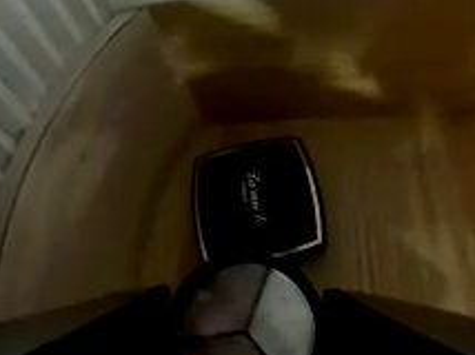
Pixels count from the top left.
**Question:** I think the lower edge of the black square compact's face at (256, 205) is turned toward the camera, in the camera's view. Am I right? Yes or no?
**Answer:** Yes.

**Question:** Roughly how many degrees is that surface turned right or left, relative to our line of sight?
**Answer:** Left by 6 degrees.

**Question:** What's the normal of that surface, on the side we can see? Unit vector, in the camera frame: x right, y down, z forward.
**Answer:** (-0.16, -0.28, -0.95)

